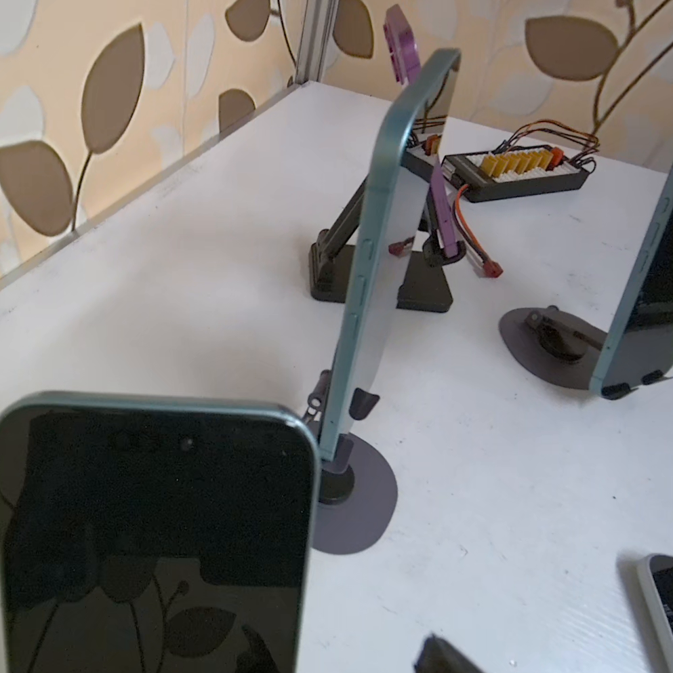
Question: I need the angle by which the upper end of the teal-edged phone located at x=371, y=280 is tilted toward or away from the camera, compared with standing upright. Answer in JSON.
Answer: {"direction": "away", "degrees": 7}

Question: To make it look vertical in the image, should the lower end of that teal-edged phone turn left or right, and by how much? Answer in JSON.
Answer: {"turn": "right", "degrees": 14}

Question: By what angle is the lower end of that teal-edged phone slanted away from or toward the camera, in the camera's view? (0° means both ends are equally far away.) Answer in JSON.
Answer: {"direction": "away", "degrees": 30}

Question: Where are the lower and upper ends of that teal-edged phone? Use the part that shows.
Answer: x=325, y=460 and x=431, y=47

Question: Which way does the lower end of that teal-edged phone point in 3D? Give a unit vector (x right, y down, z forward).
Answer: [-0.17, 0.83, 0.54]

